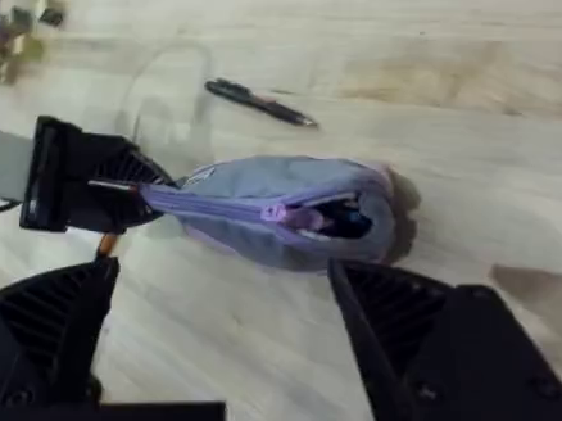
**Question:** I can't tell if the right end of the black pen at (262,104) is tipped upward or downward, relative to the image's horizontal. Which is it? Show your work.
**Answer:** Ends: right (317,126); left (206,81)
Result: Downward

